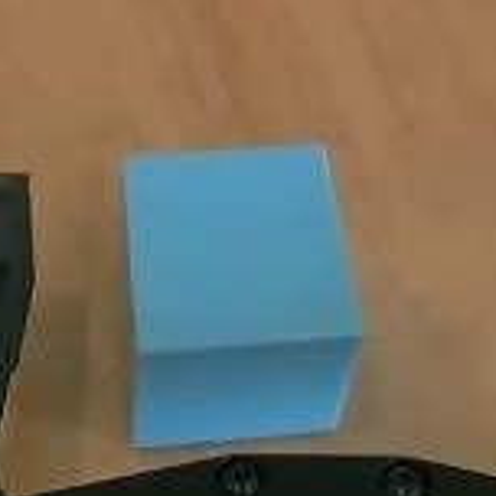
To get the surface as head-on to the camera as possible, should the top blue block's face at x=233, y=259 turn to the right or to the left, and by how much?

turn it 5° left

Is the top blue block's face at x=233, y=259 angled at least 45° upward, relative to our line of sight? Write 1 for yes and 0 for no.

0

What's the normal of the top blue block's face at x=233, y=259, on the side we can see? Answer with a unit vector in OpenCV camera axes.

(0.08, -0.47, -0.88)

